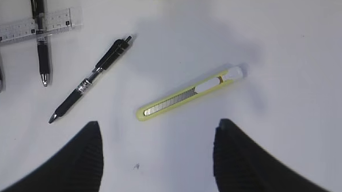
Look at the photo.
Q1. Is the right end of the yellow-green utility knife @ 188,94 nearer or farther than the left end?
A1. Nearer

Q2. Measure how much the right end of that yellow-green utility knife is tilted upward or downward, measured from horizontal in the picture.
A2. 24° up

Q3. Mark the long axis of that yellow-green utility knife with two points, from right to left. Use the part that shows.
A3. 242,71 and 136,116

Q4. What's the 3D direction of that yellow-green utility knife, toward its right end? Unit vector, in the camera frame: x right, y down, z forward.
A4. x=0.88, y=-0.39, z=-0.27

